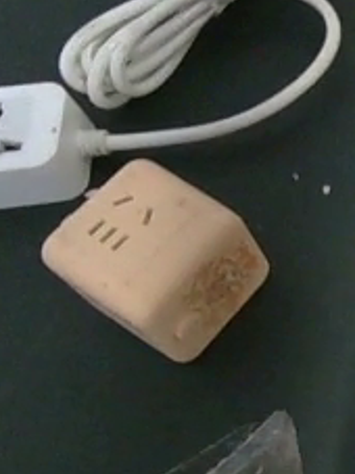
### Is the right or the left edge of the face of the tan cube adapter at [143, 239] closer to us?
the right edge

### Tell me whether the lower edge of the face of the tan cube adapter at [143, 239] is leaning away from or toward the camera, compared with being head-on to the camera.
toward the camera

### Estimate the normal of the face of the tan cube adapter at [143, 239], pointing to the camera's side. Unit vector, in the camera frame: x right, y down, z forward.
x=-0.33, y=-0.44, z=-0.83

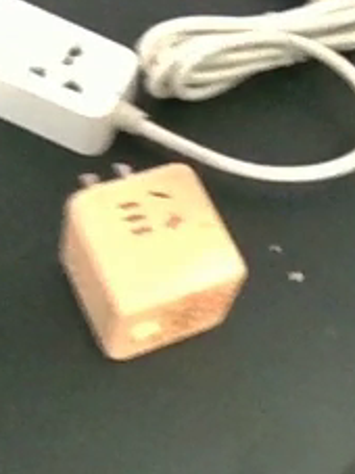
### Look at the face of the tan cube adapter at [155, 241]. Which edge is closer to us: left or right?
the left edge

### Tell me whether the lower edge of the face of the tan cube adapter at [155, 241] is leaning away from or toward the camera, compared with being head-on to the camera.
toward the camera

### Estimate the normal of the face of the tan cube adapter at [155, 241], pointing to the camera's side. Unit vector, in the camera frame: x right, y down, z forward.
x=0.17, y=-0.48, z=-0.86

